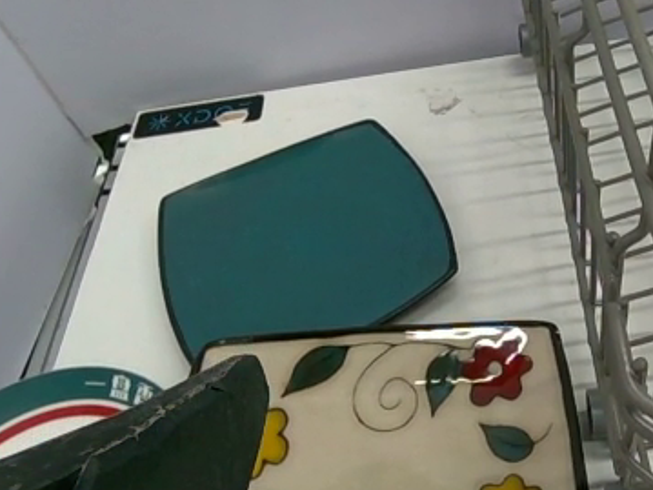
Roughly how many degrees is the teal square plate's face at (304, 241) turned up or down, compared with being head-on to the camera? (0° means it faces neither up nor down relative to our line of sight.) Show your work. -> Normal (right, down, forward): (-0.27, -0.63, -0.72)
Result: 42° up.
